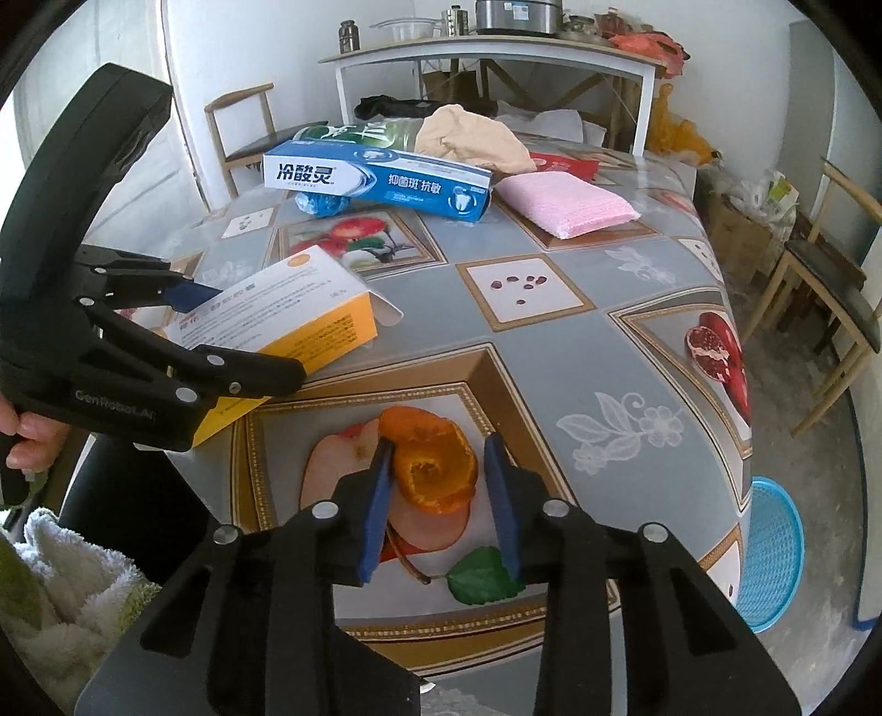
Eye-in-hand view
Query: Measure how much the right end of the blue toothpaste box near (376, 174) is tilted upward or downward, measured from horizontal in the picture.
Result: downward by 11°
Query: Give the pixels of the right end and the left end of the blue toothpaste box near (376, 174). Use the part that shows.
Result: (488, 203) and (263, 159)
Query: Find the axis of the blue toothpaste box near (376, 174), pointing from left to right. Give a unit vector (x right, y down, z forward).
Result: x=0.95, y=0.30, z=0.03
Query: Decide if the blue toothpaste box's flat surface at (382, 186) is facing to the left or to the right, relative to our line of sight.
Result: to the left
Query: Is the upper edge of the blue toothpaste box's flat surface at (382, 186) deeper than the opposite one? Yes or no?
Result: no
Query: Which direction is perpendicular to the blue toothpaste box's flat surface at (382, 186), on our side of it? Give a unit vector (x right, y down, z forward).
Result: x=-0.16, y=0.70, z=-0.70
